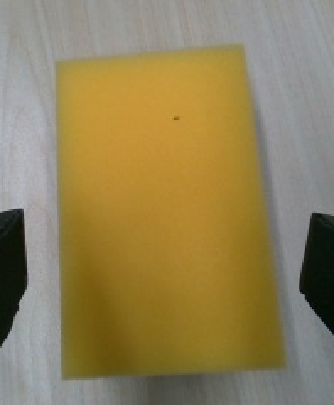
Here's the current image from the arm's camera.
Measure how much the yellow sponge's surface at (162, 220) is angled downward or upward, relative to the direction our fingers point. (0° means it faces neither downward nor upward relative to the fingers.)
28 degrees upward.
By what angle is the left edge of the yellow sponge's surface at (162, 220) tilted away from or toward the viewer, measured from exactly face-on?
1 degree toward the viewer.
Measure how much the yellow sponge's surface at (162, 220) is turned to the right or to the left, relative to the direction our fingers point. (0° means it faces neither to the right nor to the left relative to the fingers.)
6 degrees to the left.
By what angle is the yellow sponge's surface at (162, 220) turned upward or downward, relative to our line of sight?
8 degrees upward.
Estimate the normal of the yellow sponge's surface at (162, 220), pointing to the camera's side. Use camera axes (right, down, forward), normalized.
[0.03, -0.18, -0.98]
